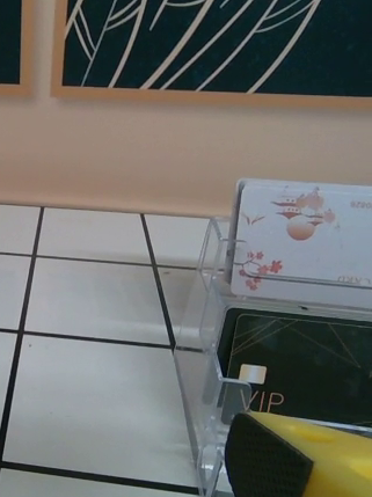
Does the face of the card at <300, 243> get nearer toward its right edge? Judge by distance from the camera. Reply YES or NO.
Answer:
NO
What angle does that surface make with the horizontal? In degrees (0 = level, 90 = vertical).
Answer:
60°.
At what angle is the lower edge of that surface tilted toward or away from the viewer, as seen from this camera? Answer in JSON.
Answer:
{"direction": "toward", "degrees": 1}
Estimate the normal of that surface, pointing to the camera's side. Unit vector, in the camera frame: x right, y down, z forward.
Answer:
(0.23, -0.01, -0.97)
